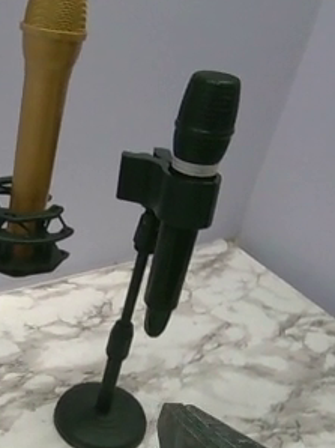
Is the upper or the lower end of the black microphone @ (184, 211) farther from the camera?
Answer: lower
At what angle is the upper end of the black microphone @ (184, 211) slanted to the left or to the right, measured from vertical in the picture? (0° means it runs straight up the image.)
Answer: 15 degrees right
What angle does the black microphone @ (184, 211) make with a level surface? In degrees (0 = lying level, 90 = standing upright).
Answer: 89 degrees
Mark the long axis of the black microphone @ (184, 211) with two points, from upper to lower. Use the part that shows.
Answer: (222, 72) and (151, 336)
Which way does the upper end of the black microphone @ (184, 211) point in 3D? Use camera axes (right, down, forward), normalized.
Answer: x=0.20, y=-0.87, z=-0.45
